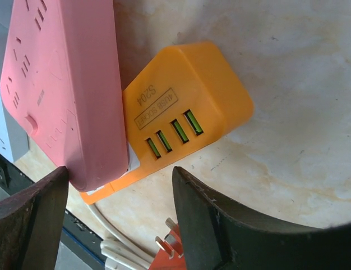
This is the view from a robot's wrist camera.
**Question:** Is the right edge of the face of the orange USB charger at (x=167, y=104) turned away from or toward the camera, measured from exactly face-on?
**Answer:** Toward the camera

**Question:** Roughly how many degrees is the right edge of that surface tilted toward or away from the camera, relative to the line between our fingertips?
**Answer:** Toward the camera by 44°

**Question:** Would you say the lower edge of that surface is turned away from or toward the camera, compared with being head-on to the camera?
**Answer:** Away from the camera

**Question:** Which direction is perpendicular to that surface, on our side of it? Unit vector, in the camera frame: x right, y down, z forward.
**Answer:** (-0.55, 0.29, -0.78)

